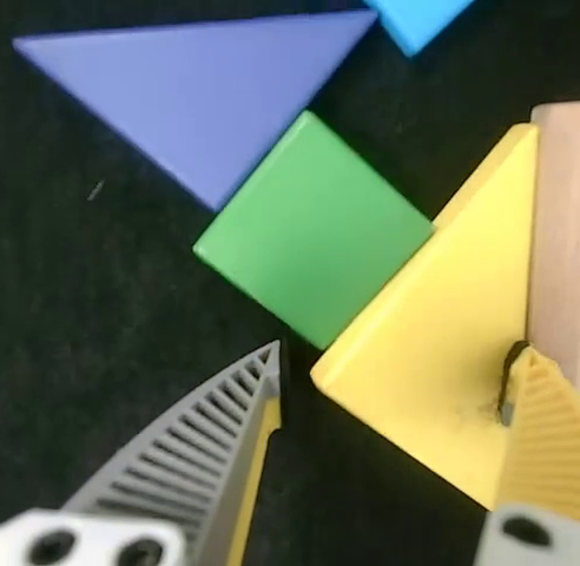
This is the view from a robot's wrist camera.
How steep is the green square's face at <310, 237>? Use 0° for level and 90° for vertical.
5 deg.
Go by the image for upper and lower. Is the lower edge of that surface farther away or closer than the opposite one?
Farther away.
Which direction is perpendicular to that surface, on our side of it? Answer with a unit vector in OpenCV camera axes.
x=0.03, y=0.32, z=-0.95
